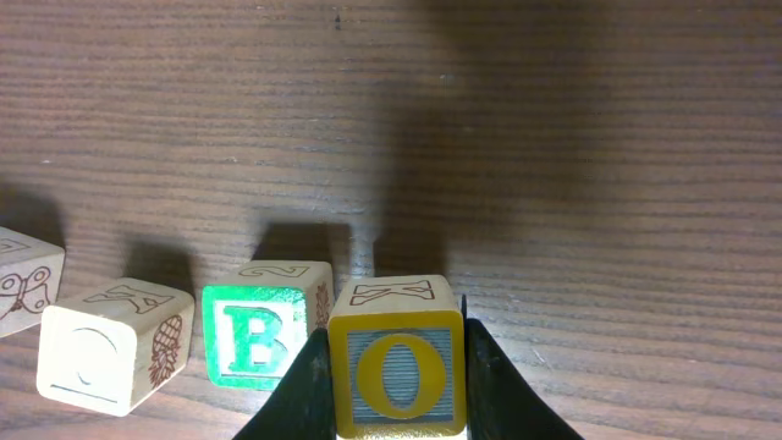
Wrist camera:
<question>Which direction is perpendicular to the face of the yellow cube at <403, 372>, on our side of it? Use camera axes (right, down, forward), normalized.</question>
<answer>[0.01, 0.05, -1.00]</answer>
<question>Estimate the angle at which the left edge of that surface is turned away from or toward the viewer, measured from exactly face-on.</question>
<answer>3 degrees toward the viewer</answer>
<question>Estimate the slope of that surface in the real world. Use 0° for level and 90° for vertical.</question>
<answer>8 degrees</answer>
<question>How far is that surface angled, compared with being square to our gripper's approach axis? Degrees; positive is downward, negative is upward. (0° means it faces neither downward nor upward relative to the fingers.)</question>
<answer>-22</answer>
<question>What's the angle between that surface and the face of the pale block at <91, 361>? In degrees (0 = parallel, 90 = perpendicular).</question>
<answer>7 degrees</answer>
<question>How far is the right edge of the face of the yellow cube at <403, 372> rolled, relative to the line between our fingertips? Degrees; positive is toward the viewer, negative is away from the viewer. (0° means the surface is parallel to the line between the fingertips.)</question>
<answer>0</answer>
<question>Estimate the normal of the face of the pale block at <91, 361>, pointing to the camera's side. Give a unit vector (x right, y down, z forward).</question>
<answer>[-0.09, 0.13, -0.99]</answer>
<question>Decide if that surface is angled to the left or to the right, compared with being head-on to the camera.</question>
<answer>to the left</answer>
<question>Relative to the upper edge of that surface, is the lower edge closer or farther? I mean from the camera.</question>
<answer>farther</answer>
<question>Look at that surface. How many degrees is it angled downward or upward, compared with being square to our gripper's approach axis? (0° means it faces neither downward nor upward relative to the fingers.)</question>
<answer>17 degrees upward</answer>
